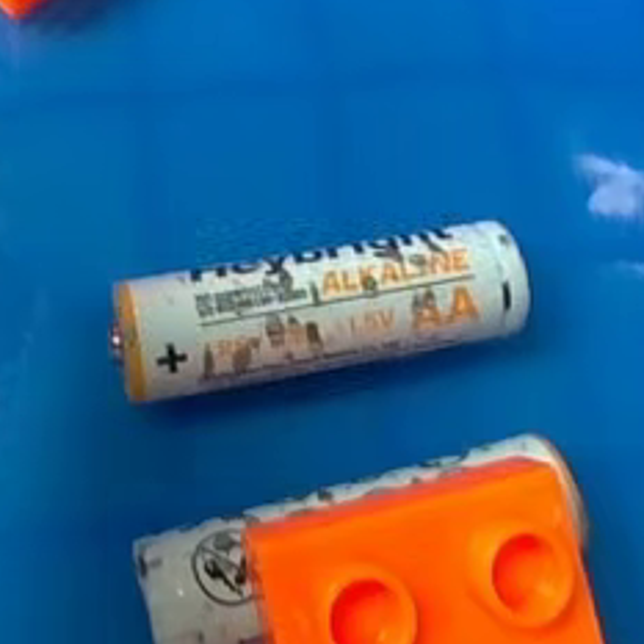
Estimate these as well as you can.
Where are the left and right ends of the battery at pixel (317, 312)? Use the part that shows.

(113, 350) and (525, 272)

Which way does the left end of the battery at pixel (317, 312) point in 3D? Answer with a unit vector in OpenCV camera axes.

x=-0.94, y=0.19, z=-0.29

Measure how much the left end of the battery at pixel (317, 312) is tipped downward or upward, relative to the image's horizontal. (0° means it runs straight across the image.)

11 degrees down

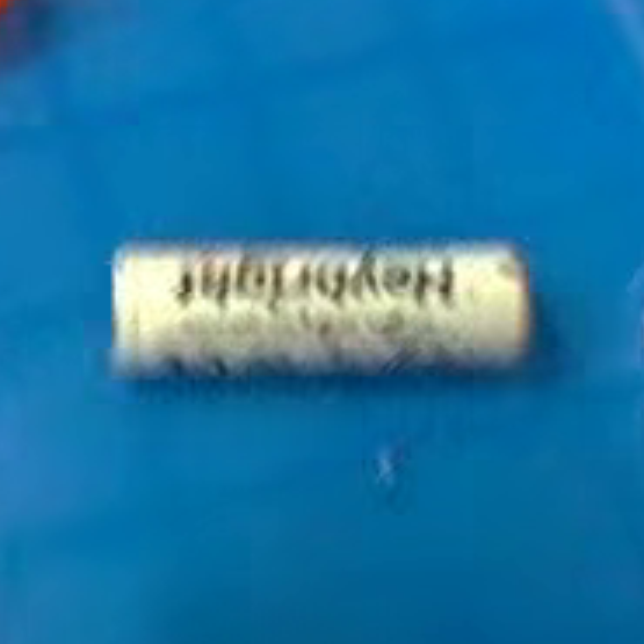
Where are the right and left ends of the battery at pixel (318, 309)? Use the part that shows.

(531, 303) and (112, 314)

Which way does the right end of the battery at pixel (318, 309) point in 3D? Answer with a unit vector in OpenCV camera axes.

x=0.99, y=-0.04, z=0.09

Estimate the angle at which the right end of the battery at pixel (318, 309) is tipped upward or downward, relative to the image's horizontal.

2 degrees up

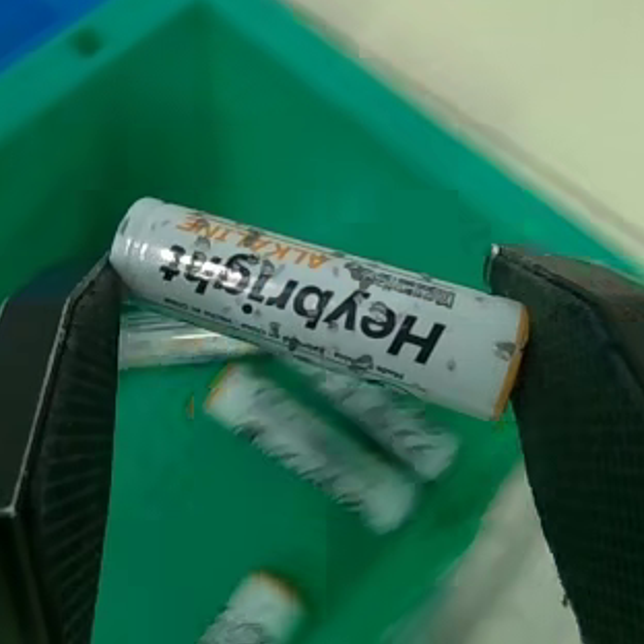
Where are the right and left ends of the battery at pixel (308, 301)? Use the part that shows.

(516, 372) and (115, 235)

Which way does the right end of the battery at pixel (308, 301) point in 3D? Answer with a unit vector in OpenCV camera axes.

x=0.94, y=0.32, z=-0.14

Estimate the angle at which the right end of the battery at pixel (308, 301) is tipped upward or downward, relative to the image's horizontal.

19 degrees down

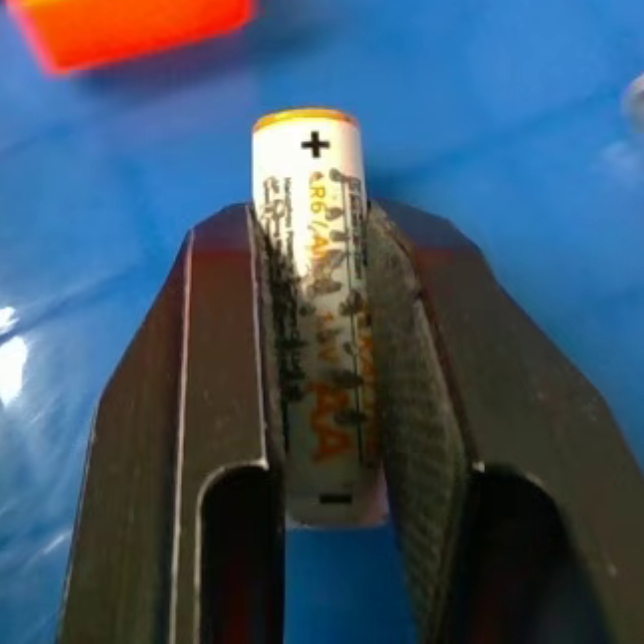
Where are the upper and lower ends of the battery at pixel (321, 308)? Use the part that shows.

(308, 109) and (334, 525)

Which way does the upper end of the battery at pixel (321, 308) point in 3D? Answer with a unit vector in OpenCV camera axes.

x=-0.05, y=-0.99, z=0.17

